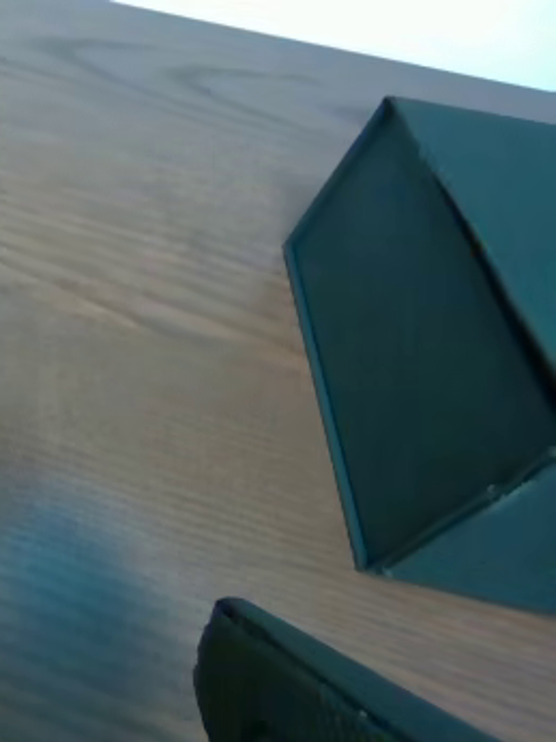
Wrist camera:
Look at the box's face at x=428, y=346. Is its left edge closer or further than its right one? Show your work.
Normal (right, down, forward): (-0.88, -0.21, -0.42)
Result: Further
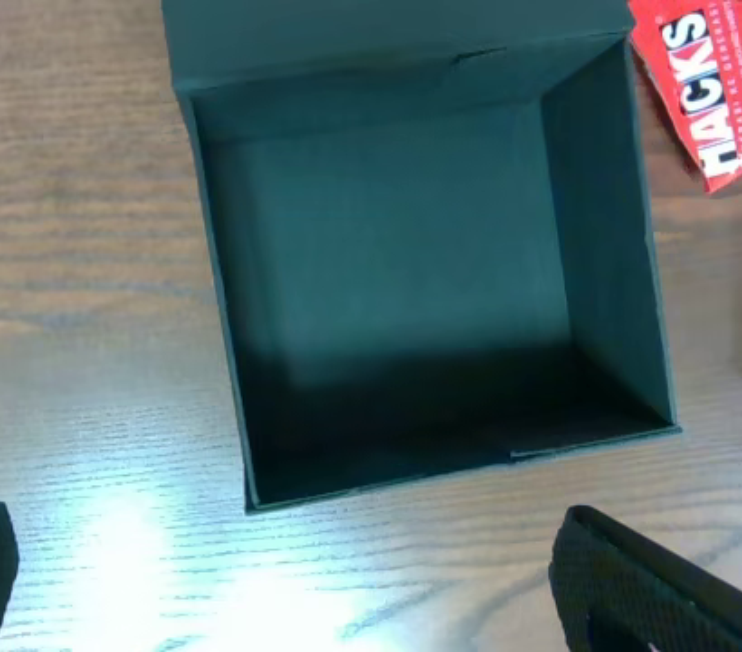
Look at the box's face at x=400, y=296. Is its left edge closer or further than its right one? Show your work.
Normal (right, down, forward): (0.21, 0.05, -0.98)
Result: Closer
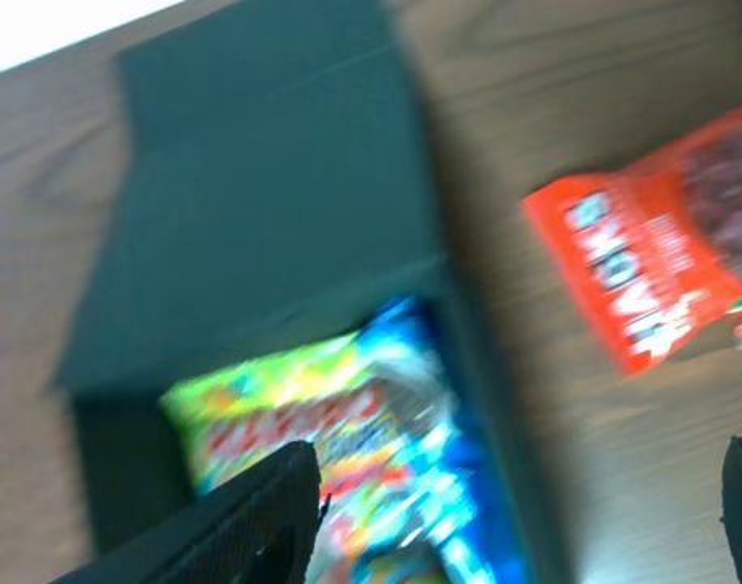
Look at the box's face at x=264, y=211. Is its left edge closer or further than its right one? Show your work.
Normal (right, down, forward): (-0.46, -0.49, -0.74)
Result: Further
